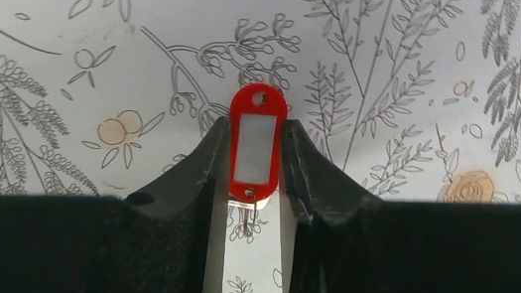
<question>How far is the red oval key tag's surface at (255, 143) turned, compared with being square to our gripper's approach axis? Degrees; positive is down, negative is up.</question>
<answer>-36</answer>
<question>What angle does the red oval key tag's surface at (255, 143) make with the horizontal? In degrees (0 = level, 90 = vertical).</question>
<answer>5 degrees</answer>
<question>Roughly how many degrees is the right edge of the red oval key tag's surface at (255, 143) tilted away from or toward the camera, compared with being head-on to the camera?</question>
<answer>Away by 6 degrees</answer>
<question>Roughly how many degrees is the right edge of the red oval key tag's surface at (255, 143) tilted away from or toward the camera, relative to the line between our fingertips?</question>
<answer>Away by 6 degrees</answer>
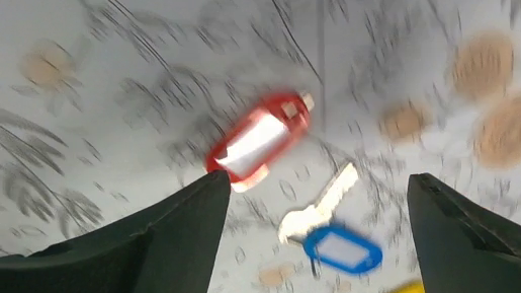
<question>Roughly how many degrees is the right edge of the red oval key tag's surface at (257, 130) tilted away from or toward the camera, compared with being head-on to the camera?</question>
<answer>Toward by 2 degrees</answer>
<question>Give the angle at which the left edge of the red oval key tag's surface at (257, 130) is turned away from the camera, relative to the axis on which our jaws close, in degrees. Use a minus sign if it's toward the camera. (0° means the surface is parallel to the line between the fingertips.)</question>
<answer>-7</answer>
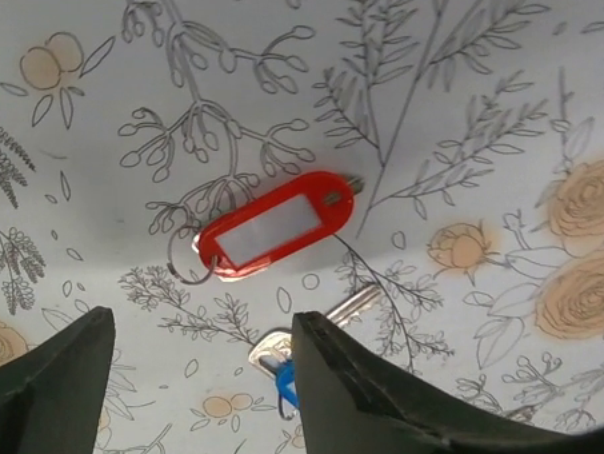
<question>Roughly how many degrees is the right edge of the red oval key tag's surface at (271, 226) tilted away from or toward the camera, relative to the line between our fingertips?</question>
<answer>Away by 5 degrees</answer>
